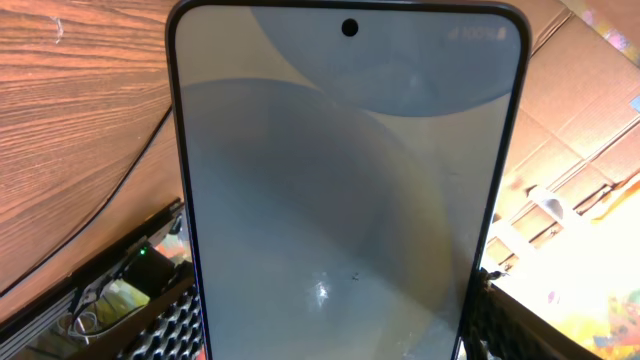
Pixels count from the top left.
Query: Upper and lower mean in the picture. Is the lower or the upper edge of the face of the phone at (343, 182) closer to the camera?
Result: upper
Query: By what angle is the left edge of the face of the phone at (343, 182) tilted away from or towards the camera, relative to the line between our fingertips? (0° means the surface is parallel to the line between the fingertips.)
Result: away by 3 degrees
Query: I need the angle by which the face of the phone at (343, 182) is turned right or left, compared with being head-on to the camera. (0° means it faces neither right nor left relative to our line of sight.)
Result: 0 degrees
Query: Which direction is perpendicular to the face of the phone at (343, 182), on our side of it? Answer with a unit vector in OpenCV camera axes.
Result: [-0.06, 0.35, -0.94]
